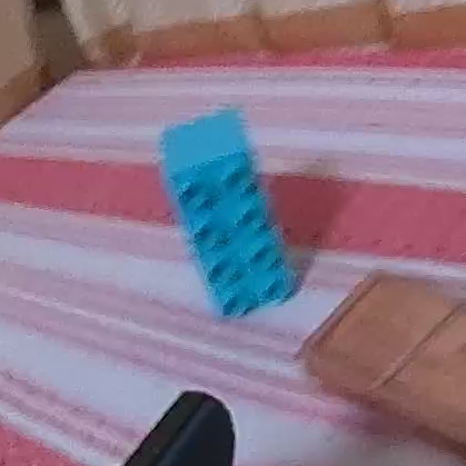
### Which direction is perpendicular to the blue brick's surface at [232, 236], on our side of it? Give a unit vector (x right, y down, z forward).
x=0.07, y=0.49, z=-0.87

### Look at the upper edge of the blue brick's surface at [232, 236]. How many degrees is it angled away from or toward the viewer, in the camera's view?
Toward the viewer by 29 deg.

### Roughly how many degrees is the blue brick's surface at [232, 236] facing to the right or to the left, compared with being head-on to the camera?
To the right by 4 deg.

